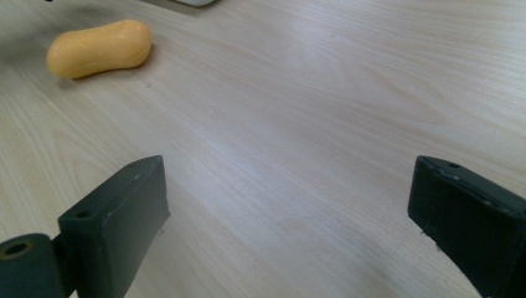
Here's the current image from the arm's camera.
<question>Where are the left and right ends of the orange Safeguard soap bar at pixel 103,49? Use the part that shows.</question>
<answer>44,61 and 153,38</answer>
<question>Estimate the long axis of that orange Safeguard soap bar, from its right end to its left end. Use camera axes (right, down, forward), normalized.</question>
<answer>[-0.98, 0.20, 0.01]</answer>
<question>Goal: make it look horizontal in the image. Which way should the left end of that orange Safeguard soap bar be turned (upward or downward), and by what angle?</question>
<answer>Turn it upward by 12°</answer>
